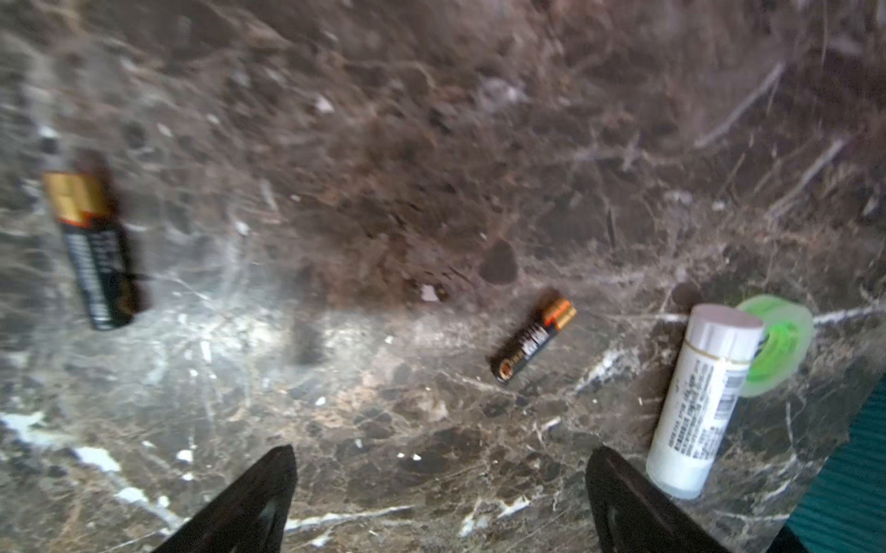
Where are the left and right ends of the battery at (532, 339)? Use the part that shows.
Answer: (494, 374) and (571, 303)
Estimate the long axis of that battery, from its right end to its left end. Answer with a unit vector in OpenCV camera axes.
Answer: (-0.71, 0.69, 0.15)
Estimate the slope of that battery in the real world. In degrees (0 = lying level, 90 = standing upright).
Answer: 4 deg
